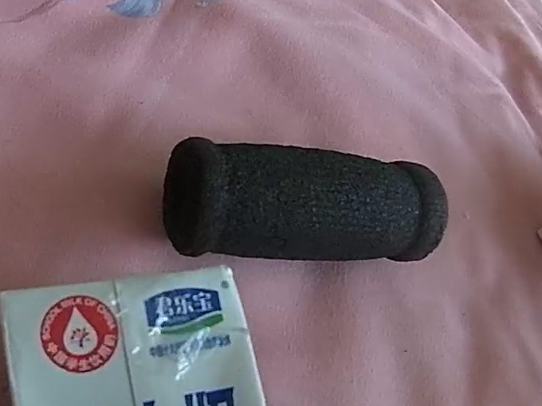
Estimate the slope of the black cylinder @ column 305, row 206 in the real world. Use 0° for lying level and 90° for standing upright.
1 degree

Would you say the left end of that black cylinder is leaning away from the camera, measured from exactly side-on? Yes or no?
no

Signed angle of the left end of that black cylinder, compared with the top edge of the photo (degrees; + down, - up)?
-5

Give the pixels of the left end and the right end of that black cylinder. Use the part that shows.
column 163, row 196 and column 446, row 223

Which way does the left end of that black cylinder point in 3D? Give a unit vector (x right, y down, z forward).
(-0.90, -0.07, -0.43)

